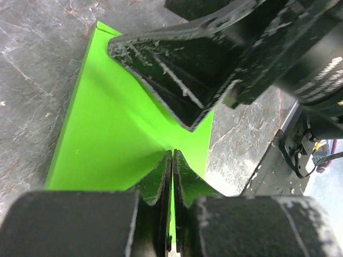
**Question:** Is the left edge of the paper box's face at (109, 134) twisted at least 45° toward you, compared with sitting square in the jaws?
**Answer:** nope

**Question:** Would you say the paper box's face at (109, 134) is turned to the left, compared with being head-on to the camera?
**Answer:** nope

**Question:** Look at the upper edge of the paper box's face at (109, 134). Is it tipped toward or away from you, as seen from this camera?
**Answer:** away

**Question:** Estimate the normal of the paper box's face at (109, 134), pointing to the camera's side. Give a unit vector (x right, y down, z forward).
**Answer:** [0.41, -0.17, -0.90]

